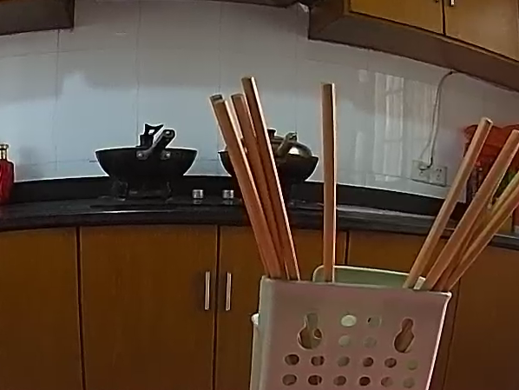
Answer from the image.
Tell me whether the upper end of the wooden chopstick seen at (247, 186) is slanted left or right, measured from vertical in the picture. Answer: Left.
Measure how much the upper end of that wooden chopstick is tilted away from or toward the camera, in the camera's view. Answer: Toward by 21 degrees.
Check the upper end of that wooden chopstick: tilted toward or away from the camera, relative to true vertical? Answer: Toward.
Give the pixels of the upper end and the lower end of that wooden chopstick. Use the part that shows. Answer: (217, 94) and (275, 279)
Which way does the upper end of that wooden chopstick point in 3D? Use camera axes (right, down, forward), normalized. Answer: (-0.25, -0.89, -0.37)
